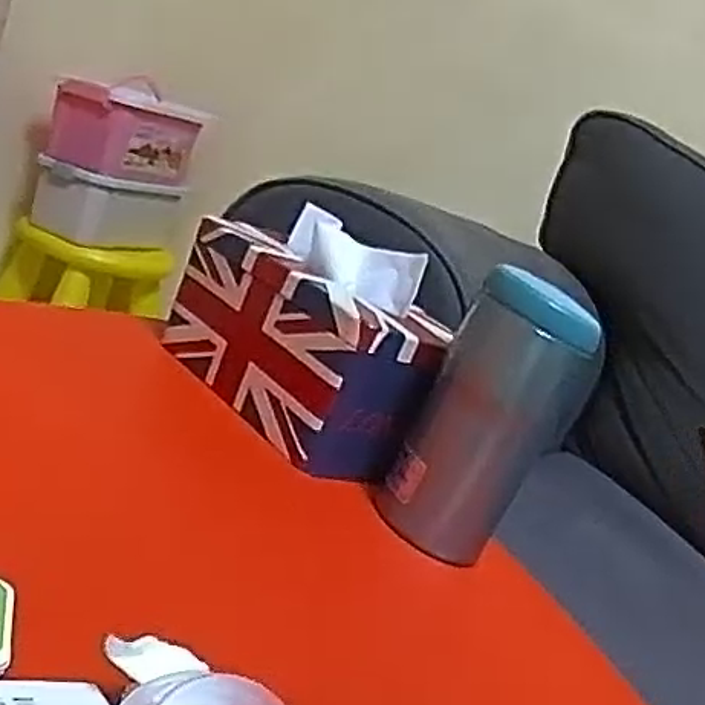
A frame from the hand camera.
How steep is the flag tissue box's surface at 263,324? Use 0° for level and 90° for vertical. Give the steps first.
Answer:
Normal (right, down, forward): [-0.69, -0.13, -0.71]
Up: [0.42, -0.88, -0.23]
Result: 89 degrees
